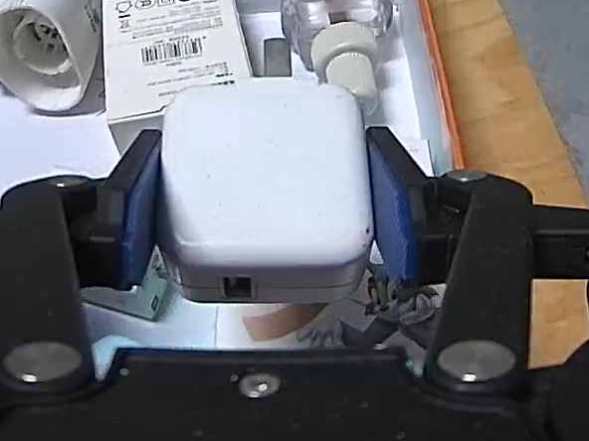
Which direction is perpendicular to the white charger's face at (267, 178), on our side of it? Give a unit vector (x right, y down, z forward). [0.00, -0.49, -0.87]
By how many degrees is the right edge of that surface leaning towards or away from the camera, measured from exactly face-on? 2 degrees towards
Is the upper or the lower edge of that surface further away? Upper
